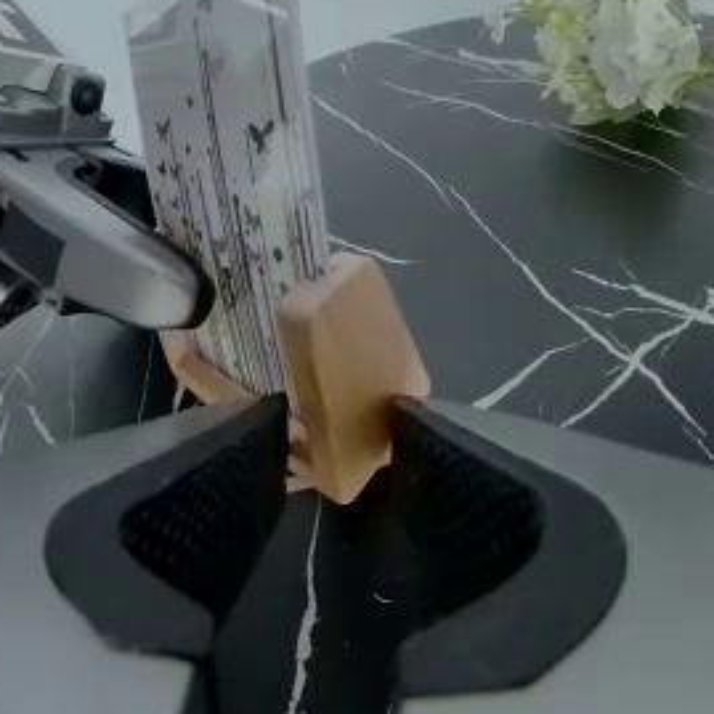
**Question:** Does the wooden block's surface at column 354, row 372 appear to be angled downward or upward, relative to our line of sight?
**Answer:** Down.

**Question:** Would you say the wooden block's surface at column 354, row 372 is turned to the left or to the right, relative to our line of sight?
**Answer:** Right.

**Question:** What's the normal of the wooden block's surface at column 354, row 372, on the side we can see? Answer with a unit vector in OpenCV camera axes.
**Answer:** [0.60, 0.32, -0.73]

